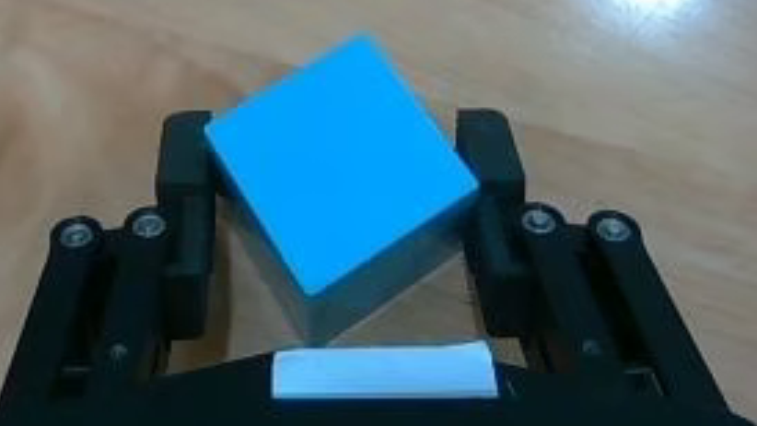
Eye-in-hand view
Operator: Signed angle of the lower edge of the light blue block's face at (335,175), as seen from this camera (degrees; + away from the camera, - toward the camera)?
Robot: -24
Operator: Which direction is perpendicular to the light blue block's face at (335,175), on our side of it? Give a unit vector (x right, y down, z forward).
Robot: x=0.01, y=-0.38, z=-0.92
